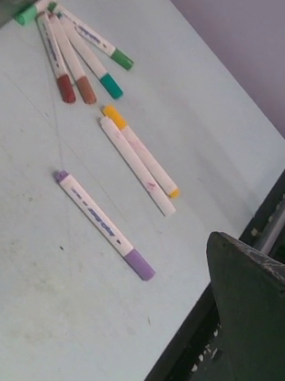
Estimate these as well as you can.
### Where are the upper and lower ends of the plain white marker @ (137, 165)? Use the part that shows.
(102, 117) and (171, 214)

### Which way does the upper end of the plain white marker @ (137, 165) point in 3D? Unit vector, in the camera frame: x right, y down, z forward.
[-0.58, -0.82, 0.04]

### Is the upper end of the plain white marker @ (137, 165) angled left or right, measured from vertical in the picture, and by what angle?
Left by 35 deg.

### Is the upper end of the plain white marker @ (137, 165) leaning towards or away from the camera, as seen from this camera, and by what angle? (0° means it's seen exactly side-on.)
Away by 6 deg.

